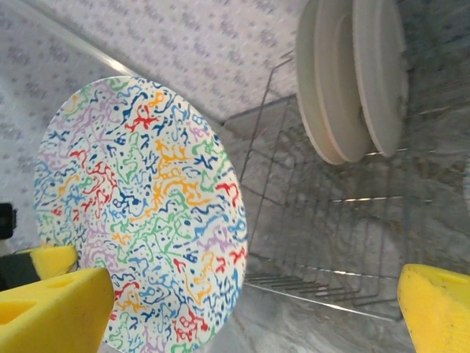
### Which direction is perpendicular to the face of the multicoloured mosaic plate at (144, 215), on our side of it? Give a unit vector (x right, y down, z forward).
[-0.48, 0.13, -0.87]

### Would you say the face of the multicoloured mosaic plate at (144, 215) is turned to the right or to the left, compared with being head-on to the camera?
Left

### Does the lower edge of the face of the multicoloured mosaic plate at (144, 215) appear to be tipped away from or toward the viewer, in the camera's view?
Away

